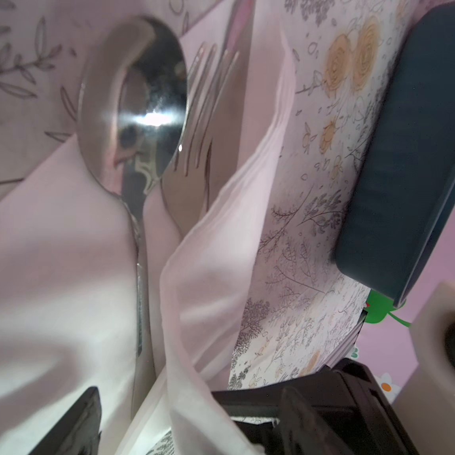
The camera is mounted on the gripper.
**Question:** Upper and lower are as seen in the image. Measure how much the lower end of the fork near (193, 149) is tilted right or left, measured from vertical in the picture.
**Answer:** left by 12 degrees

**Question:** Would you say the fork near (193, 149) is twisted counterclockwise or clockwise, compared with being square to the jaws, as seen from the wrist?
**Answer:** clockwise

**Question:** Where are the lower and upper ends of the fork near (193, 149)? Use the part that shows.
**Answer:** (175, 235) and (215, 43)

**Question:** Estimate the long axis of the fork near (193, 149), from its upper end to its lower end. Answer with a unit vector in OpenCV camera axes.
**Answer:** [-0.26, 0.95, 0.17]

